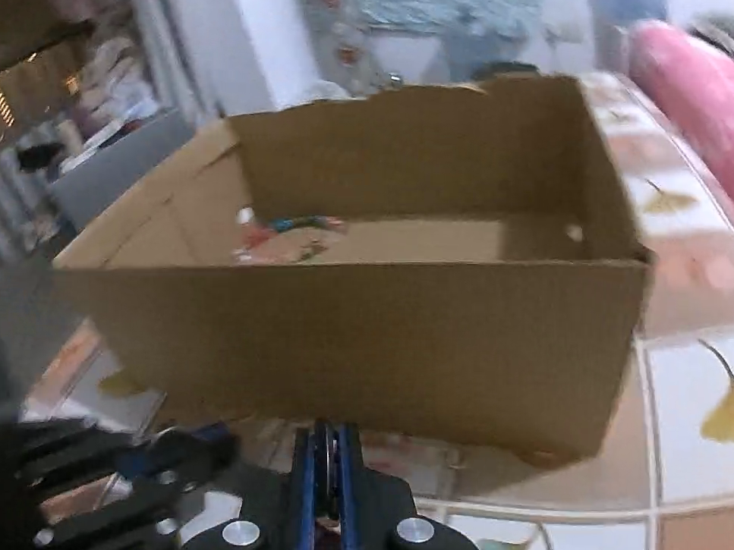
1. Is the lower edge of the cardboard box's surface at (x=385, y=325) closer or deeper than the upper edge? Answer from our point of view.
Deeper
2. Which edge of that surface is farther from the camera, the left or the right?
Left
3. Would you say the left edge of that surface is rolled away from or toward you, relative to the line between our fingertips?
Away
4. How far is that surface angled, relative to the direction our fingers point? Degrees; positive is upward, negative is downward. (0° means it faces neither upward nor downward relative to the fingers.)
-35
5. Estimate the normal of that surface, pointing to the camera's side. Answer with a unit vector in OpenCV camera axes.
[-0.29, 0.63, -0.72]
